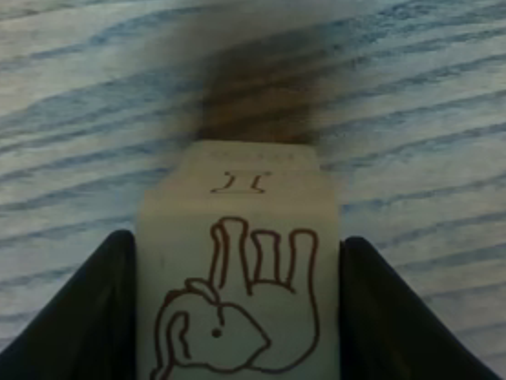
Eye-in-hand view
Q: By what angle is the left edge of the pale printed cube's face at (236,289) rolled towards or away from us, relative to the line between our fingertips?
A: 0°.
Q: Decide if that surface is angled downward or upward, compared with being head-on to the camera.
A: Down.
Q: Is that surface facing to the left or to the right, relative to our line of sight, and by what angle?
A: 2° left.
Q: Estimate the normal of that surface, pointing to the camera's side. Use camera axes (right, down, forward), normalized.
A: x=-0.01, y=0.12, z=-0.99
